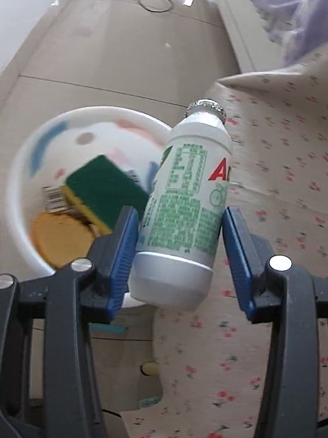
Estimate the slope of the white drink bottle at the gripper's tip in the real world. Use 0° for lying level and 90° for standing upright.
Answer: 5°
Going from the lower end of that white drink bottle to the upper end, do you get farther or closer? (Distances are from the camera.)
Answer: farther
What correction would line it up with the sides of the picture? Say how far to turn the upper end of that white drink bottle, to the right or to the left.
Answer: turn it to the left by 11°
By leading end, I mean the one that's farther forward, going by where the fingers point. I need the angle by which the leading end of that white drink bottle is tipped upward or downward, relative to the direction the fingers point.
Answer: upward by 41°
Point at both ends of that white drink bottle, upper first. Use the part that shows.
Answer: x=207, y=98 and x=167, y=309
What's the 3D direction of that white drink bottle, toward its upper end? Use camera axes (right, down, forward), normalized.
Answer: [0.21, -0.93, 0.31]
